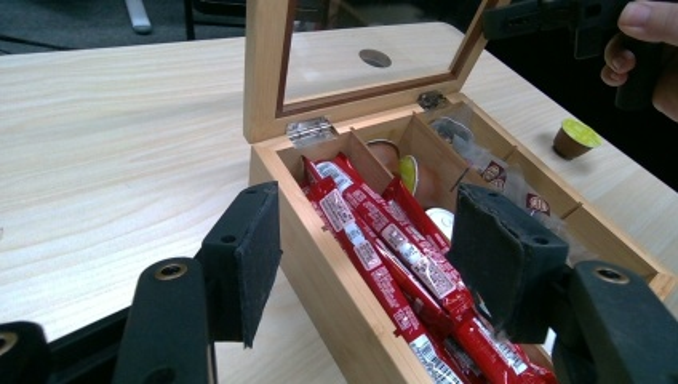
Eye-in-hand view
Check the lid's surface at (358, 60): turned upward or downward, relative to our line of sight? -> downward
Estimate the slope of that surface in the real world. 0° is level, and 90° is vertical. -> 71 degrees
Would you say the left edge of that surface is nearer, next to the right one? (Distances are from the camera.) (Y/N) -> Y
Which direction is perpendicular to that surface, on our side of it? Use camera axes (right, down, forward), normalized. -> x=0.60, y=0.47, z=-0.65
